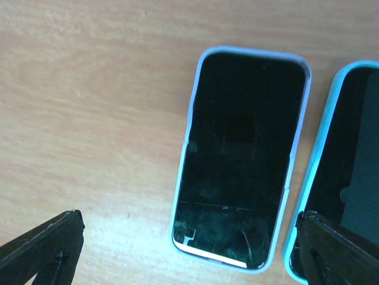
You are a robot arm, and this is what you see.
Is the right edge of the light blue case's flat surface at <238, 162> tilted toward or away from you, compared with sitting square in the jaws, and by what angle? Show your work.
Normal (right, down, forward): [-0.16, 0.05, -0.99]
Line between the fingertips: [1.00, 0.00, 0.00]
Result: Toward by 9 degrees.
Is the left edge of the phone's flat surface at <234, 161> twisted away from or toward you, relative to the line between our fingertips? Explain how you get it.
Normal (right, down, forward): [-0.17, 0.05, -0.98]
Line between the fingertips: [1.00, 0.00, 0.00]
Result: Away.
